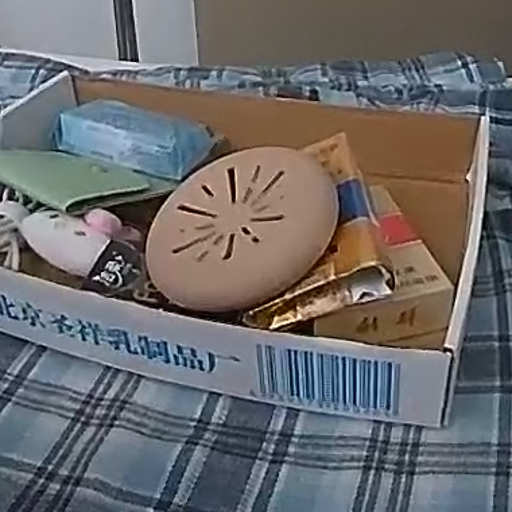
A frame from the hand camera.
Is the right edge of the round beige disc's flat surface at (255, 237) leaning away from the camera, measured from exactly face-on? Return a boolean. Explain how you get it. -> Normal (right, down, forward): x=-0.44, y=-0.61, z=-0.65
Result: False
